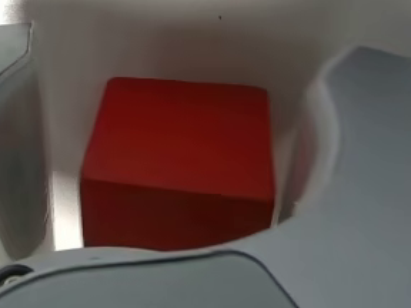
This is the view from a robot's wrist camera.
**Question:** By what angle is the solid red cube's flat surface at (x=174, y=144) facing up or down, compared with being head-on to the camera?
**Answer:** Up by 53°

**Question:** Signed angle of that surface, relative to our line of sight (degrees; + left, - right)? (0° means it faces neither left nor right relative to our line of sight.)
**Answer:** -8

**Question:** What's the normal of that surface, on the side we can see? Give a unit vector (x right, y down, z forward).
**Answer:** x=0.11, y=-0.79, z=-0.61

